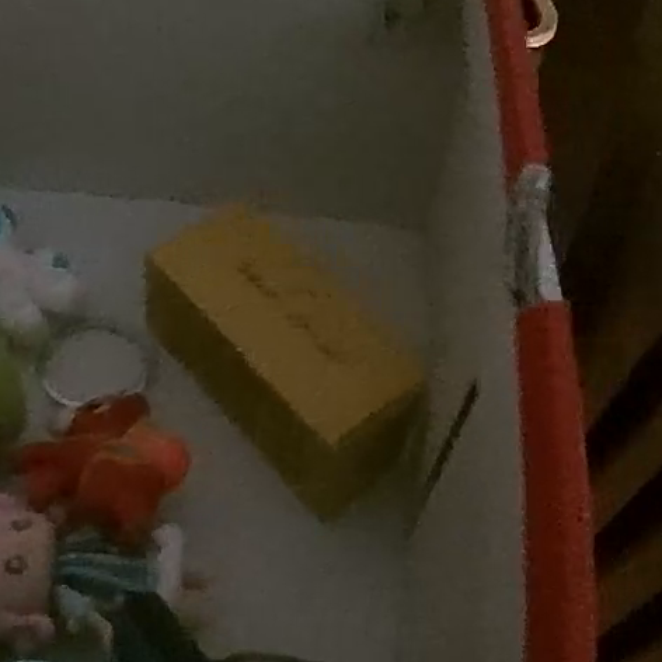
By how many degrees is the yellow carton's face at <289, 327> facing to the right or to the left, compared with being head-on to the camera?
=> to the right by 6 deg
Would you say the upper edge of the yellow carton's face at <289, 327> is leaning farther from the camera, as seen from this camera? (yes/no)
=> yes
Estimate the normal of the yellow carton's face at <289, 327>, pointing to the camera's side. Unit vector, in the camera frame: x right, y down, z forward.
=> x=0.11, y=-0.61, z=-0.79
